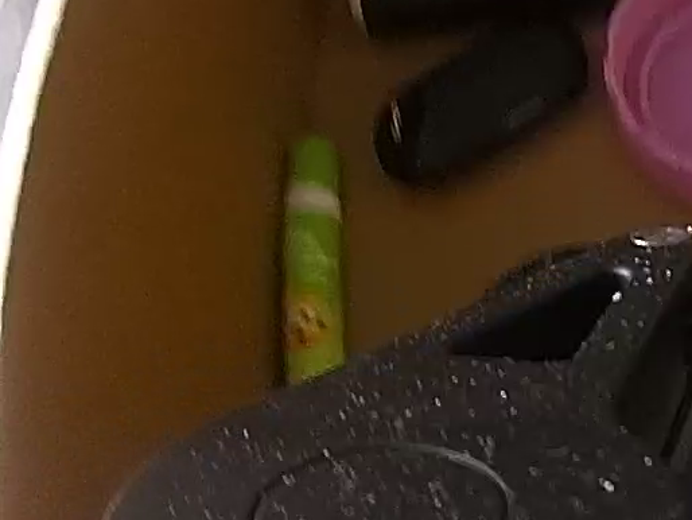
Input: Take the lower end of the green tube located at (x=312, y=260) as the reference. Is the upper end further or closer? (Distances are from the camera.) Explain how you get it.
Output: Ends: upper (x=315, y=133); lower (x=317, y=386)
Axis, lower to upper (right, down, forward): (0.03, -0.92, 0.38)
Result: Further.
